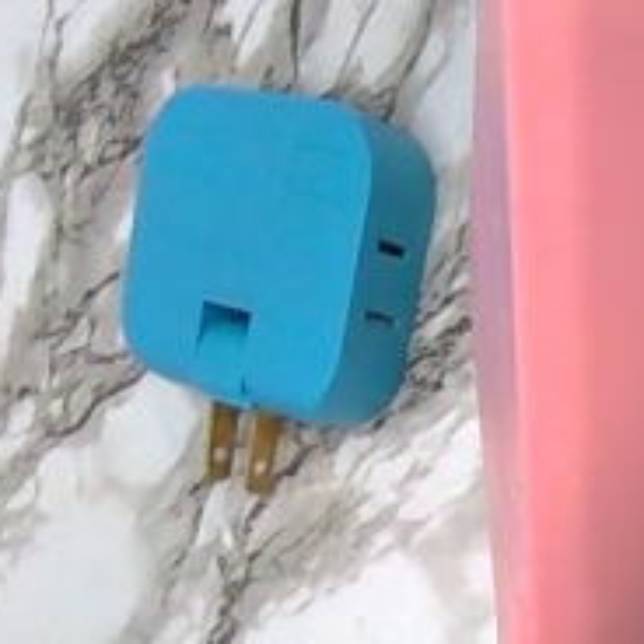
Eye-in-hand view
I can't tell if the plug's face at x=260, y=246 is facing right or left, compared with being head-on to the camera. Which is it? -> Left
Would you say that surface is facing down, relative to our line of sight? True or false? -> False
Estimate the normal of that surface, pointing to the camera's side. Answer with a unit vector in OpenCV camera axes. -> x=-0.73, y=-0.14, z=-0.66
